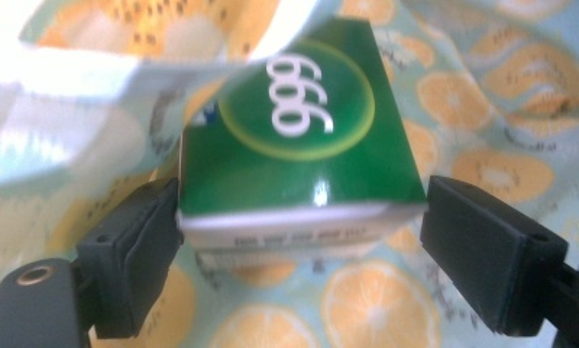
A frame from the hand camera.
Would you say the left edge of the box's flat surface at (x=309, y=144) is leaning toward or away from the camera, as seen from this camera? Toward the camera.
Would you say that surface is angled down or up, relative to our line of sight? Up.
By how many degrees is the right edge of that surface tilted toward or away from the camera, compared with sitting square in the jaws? 1° away from the camera.
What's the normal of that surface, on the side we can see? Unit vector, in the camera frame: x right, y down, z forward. x=0.07, y=-0.38, z=-0.92
